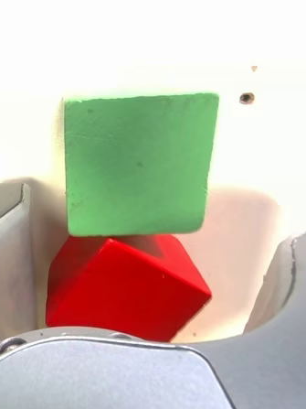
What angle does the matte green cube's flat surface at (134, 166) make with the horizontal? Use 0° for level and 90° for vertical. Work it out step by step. Normal (right, down, forward): [0.21, 0.33, -0.92]
Up: [0.22, 0.36, -0.91]
Result: 2°
